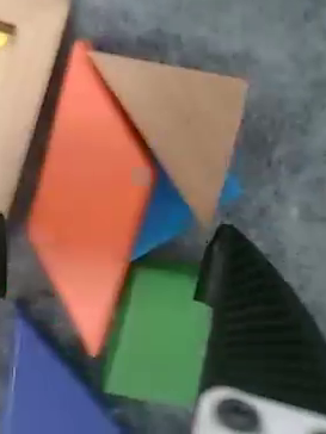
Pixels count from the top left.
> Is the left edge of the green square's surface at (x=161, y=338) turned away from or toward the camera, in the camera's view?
toward the camera
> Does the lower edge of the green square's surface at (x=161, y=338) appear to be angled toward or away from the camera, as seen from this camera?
away from the camera
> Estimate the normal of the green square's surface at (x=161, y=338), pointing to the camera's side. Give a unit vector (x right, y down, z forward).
(0.24, 0.27, -0.93)
